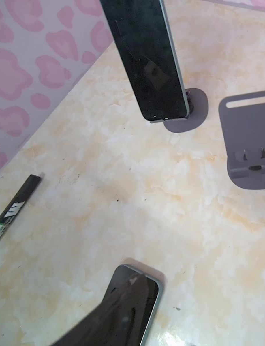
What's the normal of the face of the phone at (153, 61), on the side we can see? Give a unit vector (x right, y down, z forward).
x=-0.51, y=0.57, z=-0.65
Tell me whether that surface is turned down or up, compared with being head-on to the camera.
Down
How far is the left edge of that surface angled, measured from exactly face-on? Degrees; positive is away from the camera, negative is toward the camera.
28
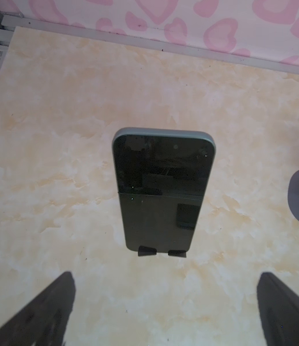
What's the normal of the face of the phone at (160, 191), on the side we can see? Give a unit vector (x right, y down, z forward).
x=0.16, y=0.66, z=-0.74
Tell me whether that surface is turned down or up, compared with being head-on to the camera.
Down
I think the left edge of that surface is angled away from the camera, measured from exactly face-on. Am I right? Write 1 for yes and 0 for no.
0
